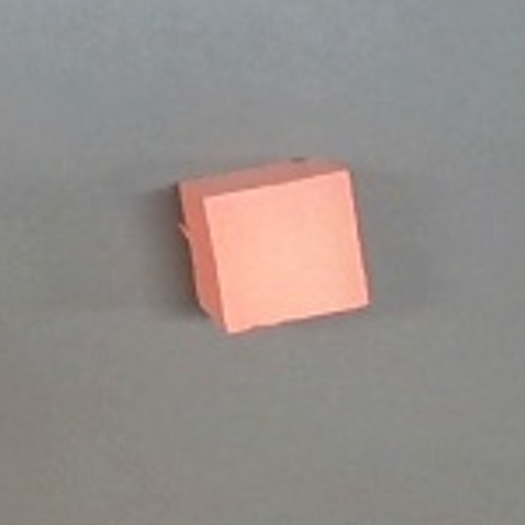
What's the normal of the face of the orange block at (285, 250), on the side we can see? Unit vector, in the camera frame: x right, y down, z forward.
(0.22, 0.17, -0.96)

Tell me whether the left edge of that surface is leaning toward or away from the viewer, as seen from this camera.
Toward.

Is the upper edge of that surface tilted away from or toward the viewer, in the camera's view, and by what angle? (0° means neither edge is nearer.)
10° toward.

